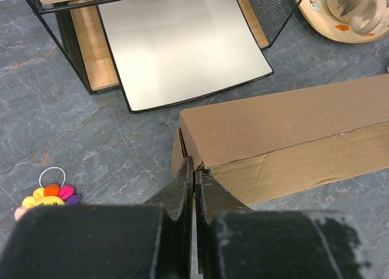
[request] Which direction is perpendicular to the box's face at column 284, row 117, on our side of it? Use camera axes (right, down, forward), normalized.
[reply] x=0.01, y=-0.70, z=-0.72
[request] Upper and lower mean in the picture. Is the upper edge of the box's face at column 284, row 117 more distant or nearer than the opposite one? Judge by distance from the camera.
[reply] more distant
